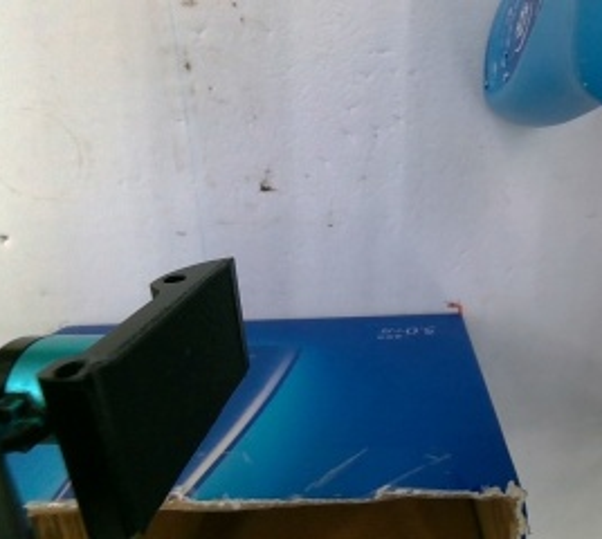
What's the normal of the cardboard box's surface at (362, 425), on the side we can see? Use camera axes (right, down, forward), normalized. x=-0.08, y=-0.97, z=-0.24
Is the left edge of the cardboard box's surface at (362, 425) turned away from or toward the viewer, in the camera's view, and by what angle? 7° away from the viewer
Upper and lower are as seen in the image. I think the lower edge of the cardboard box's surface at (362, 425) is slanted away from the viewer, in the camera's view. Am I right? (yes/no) no
